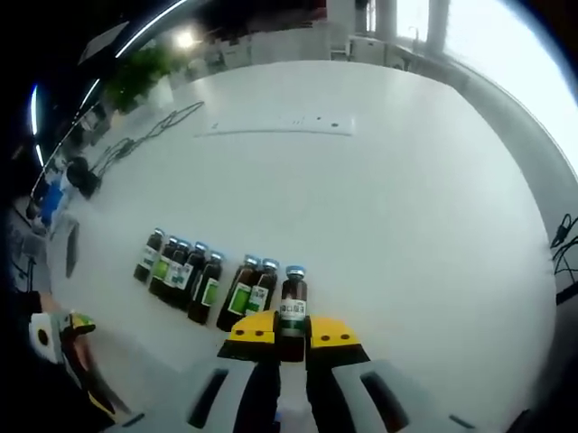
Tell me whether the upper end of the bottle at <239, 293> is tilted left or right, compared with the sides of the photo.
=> Right
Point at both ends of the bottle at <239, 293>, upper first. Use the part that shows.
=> <255, 257> and <223, 330>
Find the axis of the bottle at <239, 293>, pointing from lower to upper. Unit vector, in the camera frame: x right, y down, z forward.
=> (0.36, -0.81, 0.47)
